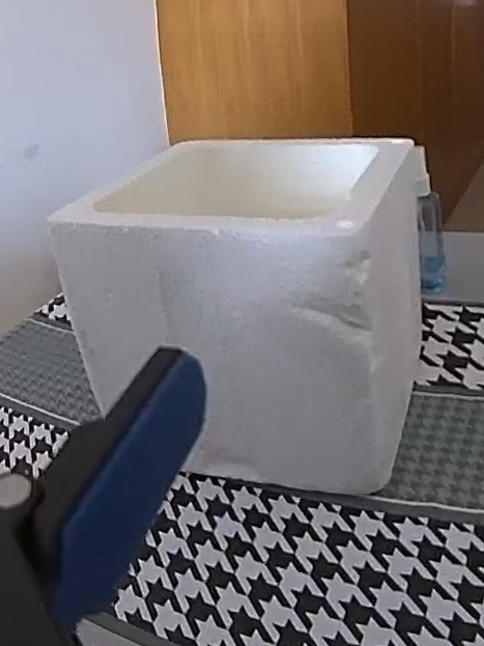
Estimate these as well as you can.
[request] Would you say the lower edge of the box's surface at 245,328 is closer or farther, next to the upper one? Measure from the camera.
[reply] farther
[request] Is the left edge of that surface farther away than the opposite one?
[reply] yep
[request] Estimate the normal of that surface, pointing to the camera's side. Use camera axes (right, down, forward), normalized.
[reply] [-0.35, 0.50, -0.79]
